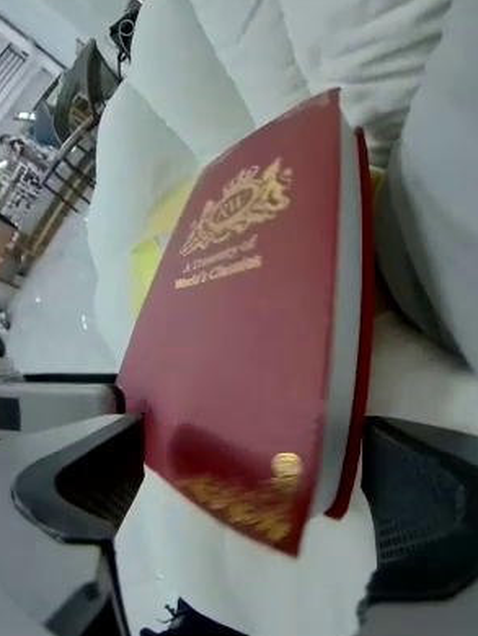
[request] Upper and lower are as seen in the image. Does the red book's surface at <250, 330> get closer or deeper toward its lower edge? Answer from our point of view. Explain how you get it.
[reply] Normal (right, down, forward): x=-0.67, y=-0.33, z=-0.66
Result: closer
